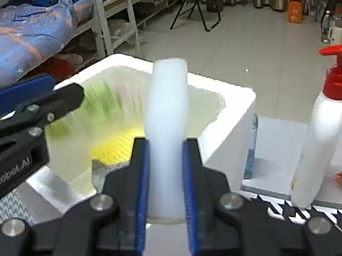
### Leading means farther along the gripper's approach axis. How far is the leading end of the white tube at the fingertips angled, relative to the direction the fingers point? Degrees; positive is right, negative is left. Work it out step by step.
Ends: upper x=167, y=58; lower x=164, y=222
Axis, lower to upper (right, down, forward): x=0.00, y=-0.86, z=0.51
Fingers: x=-0.02, y=-0.44, z=0.90
Result: 1

